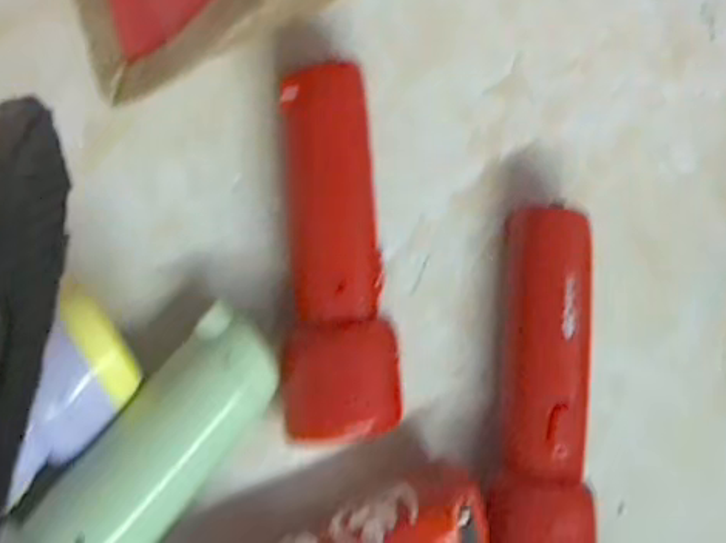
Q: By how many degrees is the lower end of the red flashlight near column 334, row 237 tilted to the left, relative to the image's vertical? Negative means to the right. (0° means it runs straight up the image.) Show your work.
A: Ends: lower column 344, row 440; upper column 325, row 62
Result: -3
